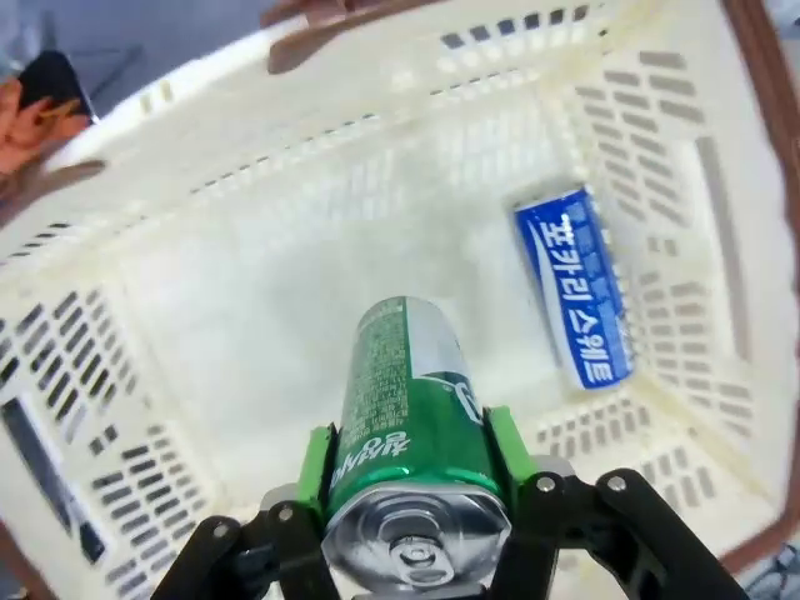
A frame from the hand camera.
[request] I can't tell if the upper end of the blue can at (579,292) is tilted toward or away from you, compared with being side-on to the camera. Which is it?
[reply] Toward me
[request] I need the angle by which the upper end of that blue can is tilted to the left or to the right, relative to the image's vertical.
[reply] To the left by 16°
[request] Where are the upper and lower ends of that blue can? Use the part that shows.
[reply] (548,196) and (604,390)
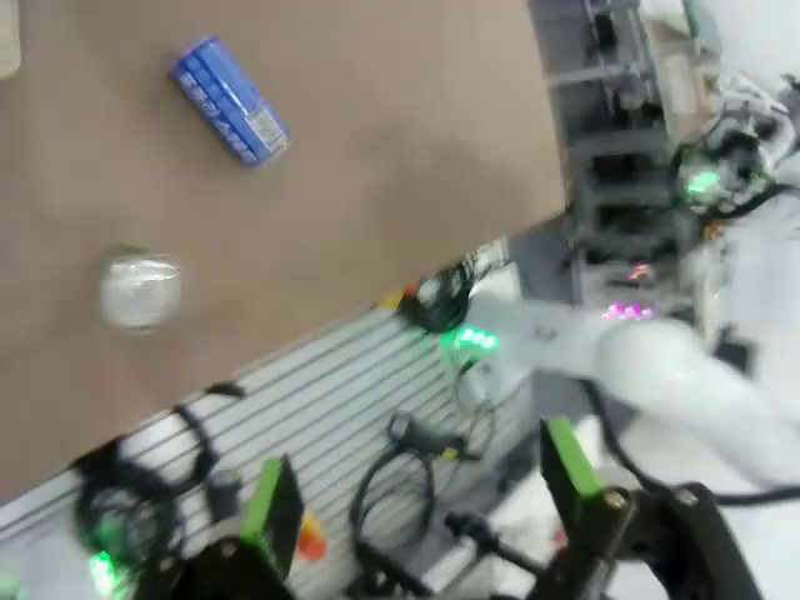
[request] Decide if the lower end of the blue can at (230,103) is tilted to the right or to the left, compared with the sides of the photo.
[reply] To the right
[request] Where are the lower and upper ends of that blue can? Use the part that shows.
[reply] (274,157) and (187,49)
